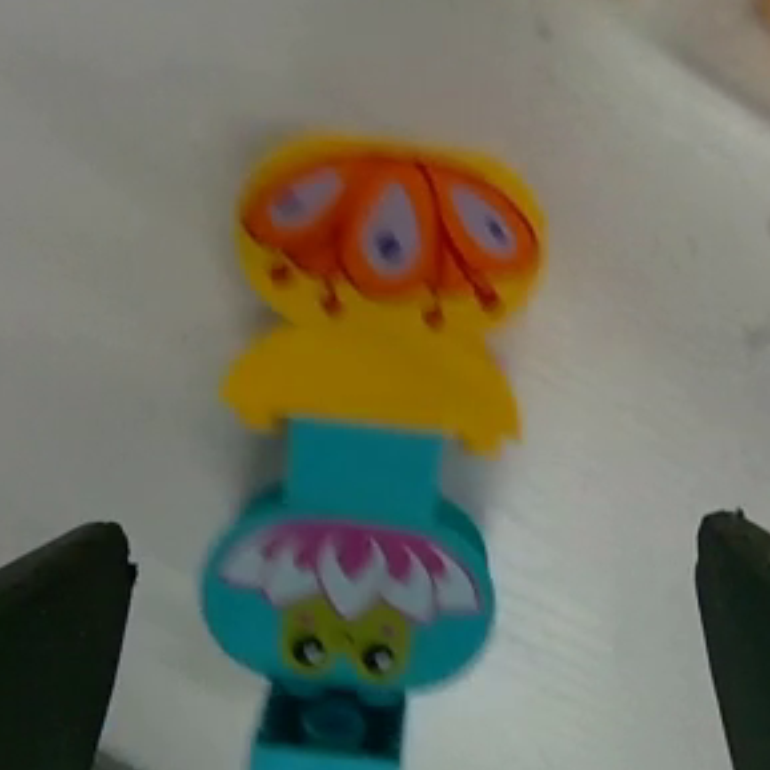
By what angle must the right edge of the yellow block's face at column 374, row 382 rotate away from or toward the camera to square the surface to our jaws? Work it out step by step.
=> Normal (right, down, forward): x=-0.07, y=0.19, z=-0.98
Line between the fingertips: x=1.00, y=-0.01, z=-0.07
Result: 0°
